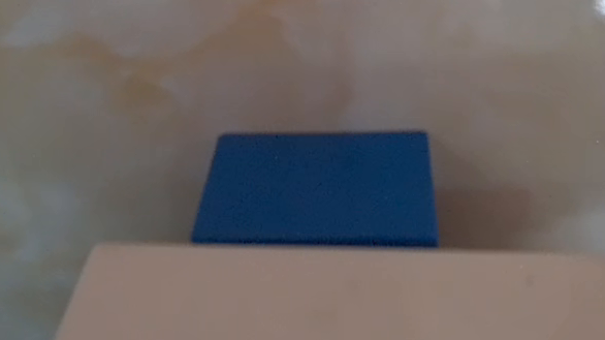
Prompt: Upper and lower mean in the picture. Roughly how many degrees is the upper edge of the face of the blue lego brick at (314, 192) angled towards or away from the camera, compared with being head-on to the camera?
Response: 46° away.

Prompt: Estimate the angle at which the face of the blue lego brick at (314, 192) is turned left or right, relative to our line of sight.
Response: 4° left.

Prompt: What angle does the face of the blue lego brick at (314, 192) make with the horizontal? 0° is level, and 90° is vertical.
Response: 88°.

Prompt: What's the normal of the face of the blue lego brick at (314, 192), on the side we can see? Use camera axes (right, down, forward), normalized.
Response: (-0.05, -0.74, -0.67)

